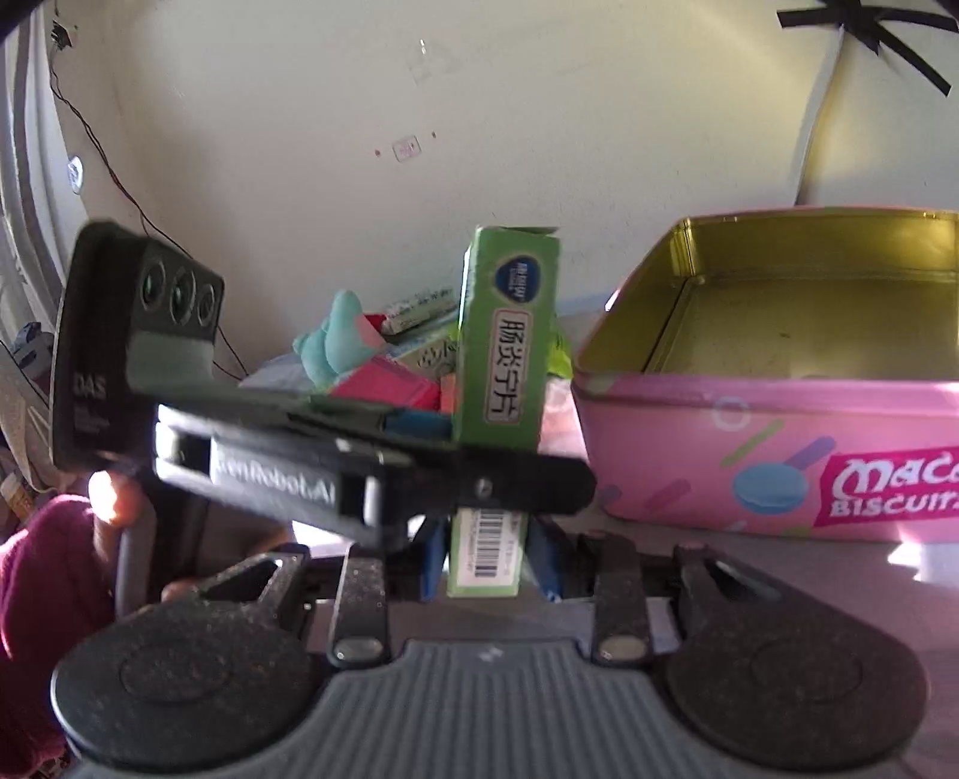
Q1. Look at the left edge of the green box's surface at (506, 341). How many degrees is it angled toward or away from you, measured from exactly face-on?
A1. Toward me by 6 degrees

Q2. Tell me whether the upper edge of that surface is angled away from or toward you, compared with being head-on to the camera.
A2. Toward me

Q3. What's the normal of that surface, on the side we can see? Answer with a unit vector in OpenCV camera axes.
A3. (0.04, 0.25, -0.97)

